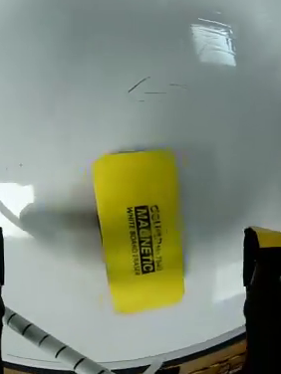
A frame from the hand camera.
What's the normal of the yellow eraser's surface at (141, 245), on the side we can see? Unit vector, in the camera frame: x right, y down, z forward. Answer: [0.19, 0.03, -0.98]
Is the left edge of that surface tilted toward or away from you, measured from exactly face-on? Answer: Toward
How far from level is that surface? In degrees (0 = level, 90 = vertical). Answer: 3°
